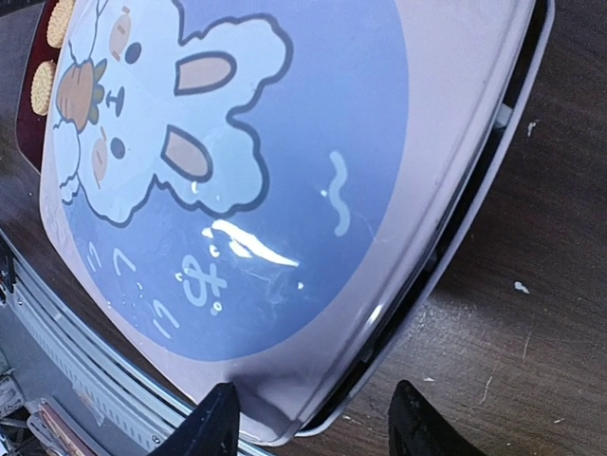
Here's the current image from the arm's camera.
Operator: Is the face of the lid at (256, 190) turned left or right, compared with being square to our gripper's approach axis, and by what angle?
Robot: left by 22°
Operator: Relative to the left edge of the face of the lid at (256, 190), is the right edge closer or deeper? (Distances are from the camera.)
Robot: closer
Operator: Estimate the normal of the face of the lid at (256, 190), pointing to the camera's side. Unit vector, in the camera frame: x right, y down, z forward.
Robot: [-0.38, 0.16, -0.91]
